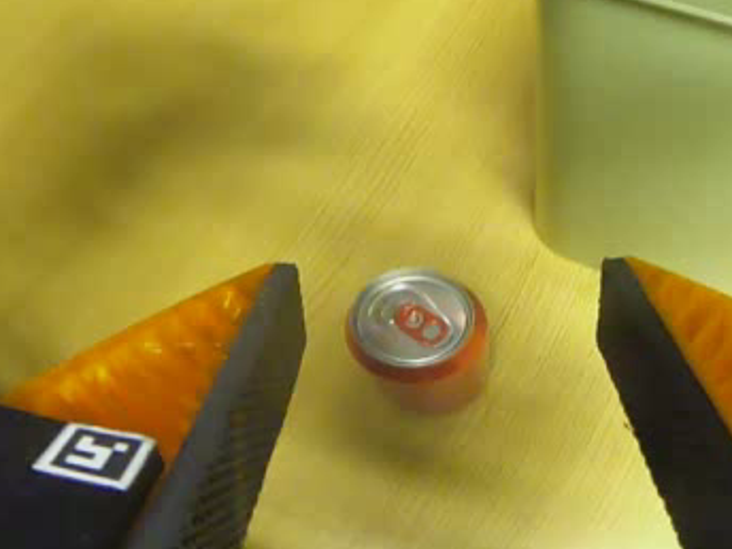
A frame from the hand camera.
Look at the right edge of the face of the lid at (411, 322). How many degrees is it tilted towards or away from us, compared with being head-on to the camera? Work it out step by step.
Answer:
Normal (right, down, forward): x=-0.13, y=-0.19, z=-0.97
Result: towards by 4°
